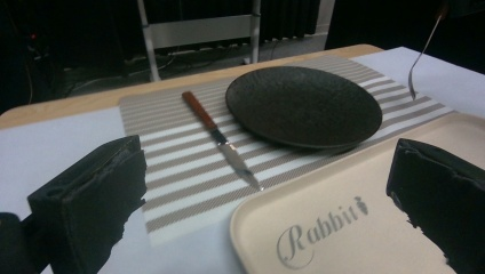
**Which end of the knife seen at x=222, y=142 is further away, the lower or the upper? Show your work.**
Ends: lower x=258, y=192; upper x=185, y=91
Axis, upper to lower (right, down, forward): x=0.50, y=0.61, z=-0.62
Result: Upper

